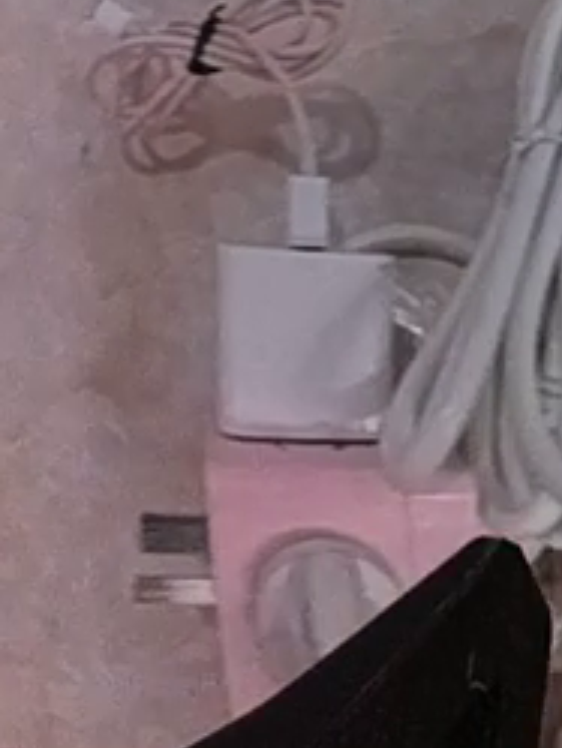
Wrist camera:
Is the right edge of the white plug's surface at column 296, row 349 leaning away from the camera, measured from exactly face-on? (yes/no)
No.
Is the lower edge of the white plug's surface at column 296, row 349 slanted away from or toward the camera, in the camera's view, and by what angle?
7° toward the camera.
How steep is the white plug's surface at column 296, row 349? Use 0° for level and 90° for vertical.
7°.
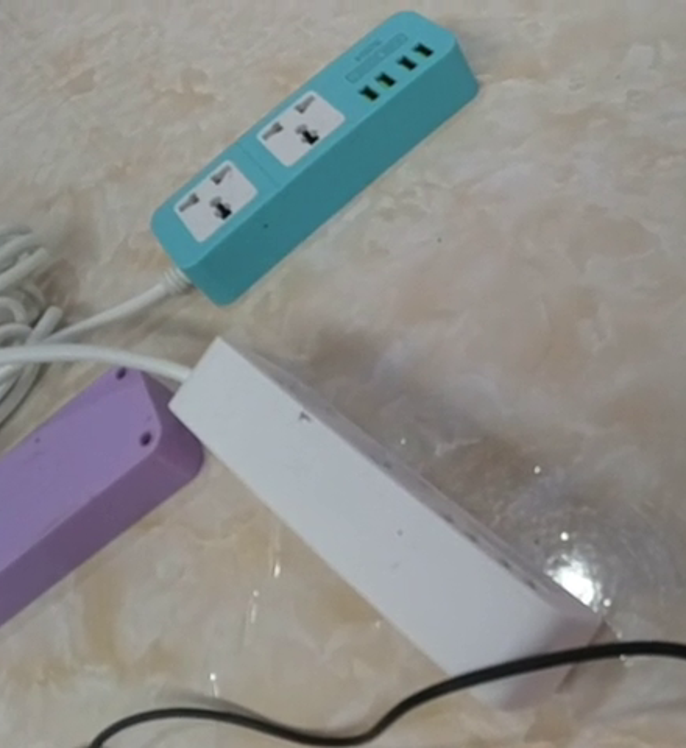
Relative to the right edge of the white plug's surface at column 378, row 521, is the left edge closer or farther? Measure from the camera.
Farther.
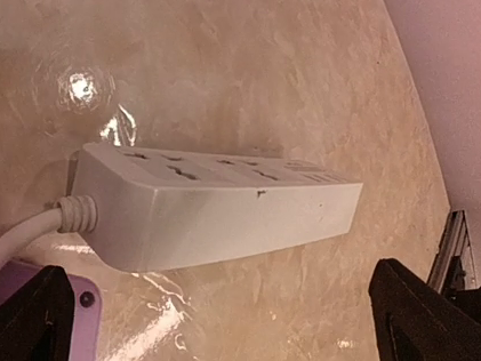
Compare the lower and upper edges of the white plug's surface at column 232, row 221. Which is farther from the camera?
The lower edge.
